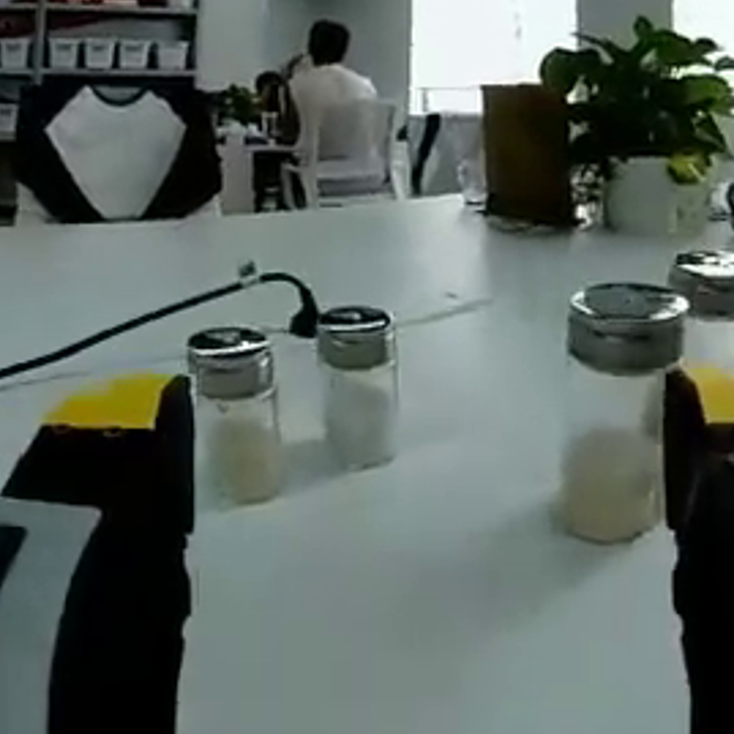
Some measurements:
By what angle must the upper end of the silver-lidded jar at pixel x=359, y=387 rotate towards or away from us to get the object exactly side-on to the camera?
turn it away from us by 24 degrees
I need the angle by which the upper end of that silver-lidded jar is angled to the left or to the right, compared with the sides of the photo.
left by 3 degrees
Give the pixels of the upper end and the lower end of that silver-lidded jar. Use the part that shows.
x=356, y=306 and x=365, y=468
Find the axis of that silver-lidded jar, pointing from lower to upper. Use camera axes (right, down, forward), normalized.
(-0.03, -0.93, -0.37)
